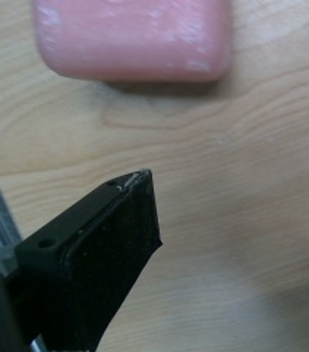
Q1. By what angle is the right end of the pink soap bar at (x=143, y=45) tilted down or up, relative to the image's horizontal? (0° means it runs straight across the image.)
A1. 0 degrees

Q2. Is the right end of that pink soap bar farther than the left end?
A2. nope

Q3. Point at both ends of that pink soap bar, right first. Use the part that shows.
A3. (x=230, y=45) and (x=38, y=45)

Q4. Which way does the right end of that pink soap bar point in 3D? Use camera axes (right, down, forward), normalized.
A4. (0.95, -0.02, -0.32)

